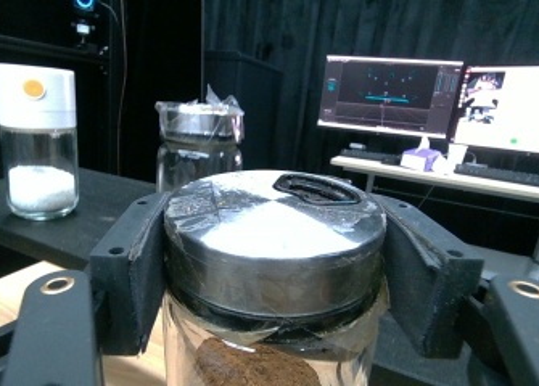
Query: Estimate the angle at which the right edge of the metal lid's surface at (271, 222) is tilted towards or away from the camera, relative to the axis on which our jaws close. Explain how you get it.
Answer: Normal (right, down, forward): [0.04, -0.91, -0.41]
Line between the fingertips: [1.00, 0.01, 0.10]
Result: 0°.
